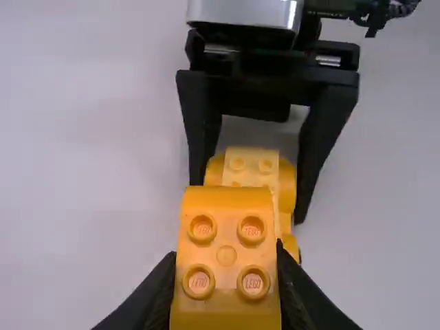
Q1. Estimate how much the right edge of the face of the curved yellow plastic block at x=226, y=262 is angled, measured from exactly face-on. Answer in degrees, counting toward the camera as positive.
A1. 4

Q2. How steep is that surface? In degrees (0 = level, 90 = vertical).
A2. 5 degrees.

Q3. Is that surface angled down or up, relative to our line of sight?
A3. Up.

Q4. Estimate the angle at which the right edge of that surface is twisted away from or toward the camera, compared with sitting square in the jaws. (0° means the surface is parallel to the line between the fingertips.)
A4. 3 degrees toward.

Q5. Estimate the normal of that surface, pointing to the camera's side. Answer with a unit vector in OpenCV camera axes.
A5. x=-0.08, y=-0.47, z=-0.88

